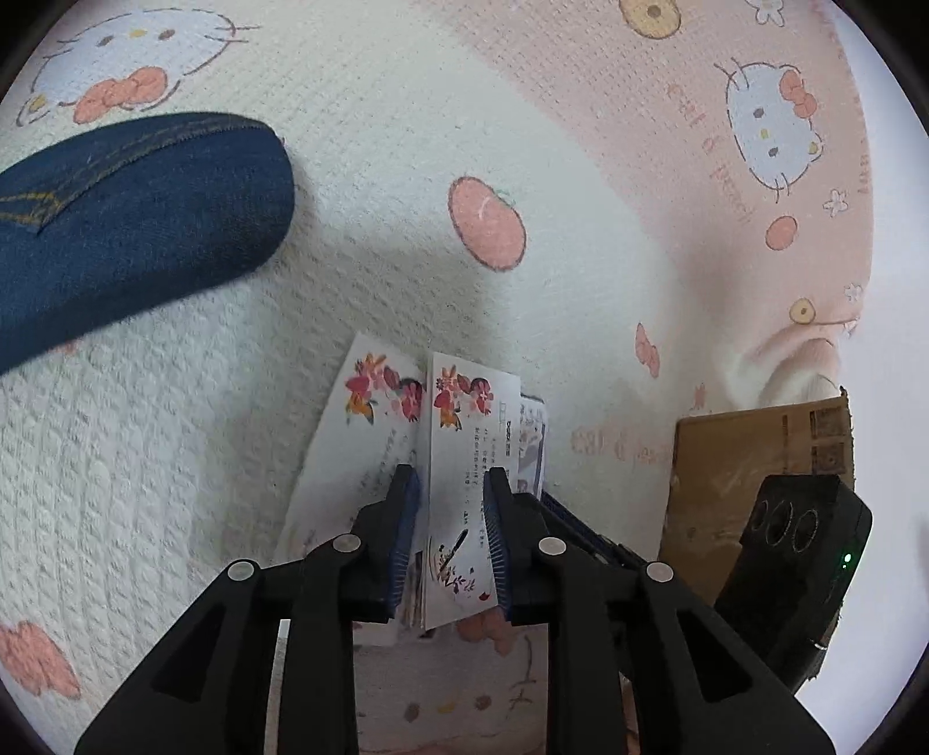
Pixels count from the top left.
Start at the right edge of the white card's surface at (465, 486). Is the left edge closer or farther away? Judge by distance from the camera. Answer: closer
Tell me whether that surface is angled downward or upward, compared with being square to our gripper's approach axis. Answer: up
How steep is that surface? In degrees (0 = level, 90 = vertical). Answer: 2°
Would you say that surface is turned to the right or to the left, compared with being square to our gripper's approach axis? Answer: right
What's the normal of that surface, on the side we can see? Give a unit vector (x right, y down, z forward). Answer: [0.59, -0.13, -0.79]
